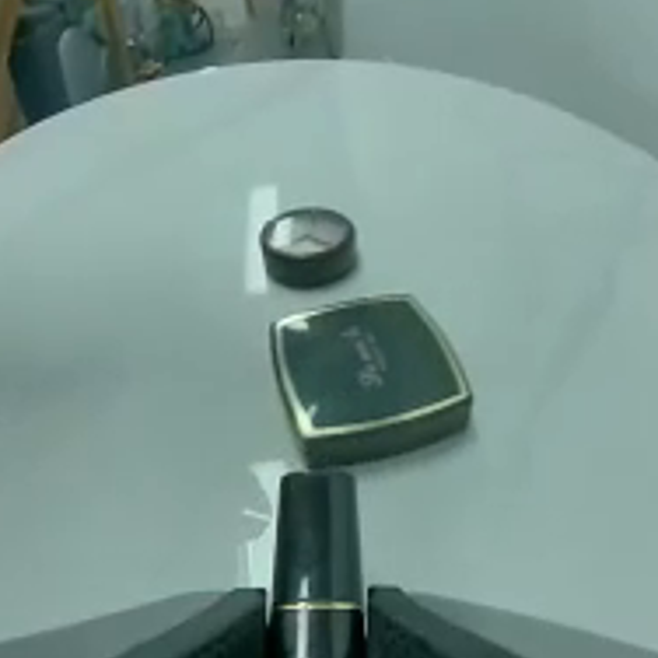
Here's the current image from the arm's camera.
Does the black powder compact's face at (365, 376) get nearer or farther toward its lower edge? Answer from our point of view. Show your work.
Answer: Normal (right, down, forward): (-0.05, -0.71, -0.70)
Result: nearer
